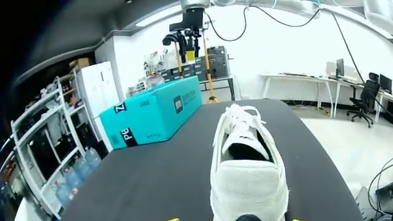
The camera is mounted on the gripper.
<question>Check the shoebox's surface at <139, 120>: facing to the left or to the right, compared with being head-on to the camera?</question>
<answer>To the left.</answer>
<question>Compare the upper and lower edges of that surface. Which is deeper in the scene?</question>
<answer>The lower edge.</answer>
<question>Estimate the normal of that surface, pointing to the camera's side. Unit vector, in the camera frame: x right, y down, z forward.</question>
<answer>[-0.27, 0.31, -0.91]</answer>
